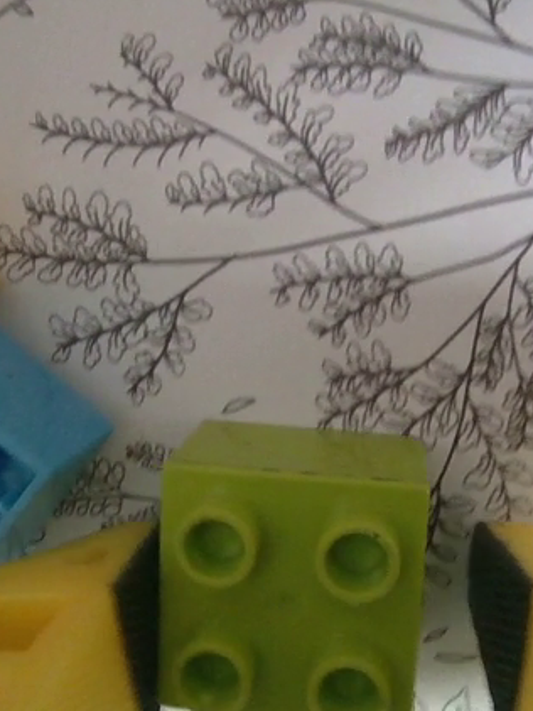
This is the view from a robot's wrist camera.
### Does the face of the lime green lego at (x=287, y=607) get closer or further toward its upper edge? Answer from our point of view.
Closer.

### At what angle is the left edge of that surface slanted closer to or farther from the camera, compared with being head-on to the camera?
Farther by 5 deg.

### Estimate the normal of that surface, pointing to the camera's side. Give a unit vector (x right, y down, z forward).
x=-0.12, y=0.16, z=-0.98

